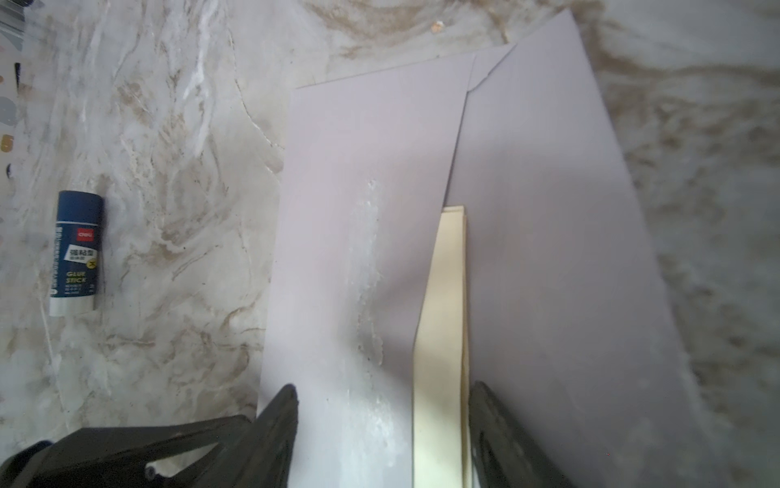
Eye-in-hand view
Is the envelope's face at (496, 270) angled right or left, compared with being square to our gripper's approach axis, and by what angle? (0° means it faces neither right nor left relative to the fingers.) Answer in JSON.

{"direction": "left", "degrees": 31}

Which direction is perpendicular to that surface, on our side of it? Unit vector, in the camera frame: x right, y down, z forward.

(-0.43, -0.06, -0.90)

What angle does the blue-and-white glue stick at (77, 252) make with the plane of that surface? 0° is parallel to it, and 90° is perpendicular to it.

3 degrees

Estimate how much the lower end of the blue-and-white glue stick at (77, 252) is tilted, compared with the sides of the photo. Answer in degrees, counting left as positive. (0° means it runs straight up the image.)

1

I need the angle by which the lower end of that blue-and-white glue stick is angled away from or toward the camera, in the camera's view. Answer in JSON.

{"direction": "none", "degrees": 0}

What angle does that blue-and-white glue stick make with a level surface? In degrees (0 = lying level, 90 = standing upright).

2 degrees

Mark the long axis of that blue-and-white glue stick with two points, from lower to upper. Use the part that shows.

(75, 315) and (78, 191)

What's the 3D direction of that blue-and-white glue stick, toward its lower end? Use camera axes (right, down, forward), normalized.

(0.01, 1.00, -0.02)

